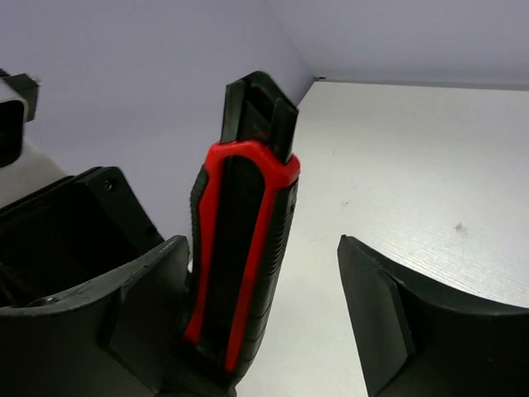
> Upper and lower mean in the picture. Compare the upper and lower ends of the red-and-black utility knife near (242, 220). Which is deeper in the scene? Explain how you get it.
Ends: lower (216, 377); upper (266, 73)
Axis, upper to lower (right, down, forward): x=-0.17, y=0.92, z=0.35
Result: Lower
